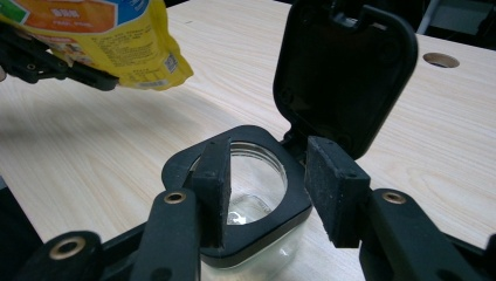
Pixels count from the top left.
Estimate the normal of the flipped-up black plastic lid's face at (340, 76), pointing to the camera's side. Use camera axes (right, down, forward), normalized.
x=-0.85, y=0.26, z=-0.46
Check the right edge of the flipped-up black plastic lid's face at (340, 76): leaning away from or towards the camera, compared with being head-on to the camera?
Towards
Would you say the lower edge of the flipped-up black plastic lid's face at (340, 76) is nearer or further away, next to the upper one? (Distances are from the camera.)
Further away
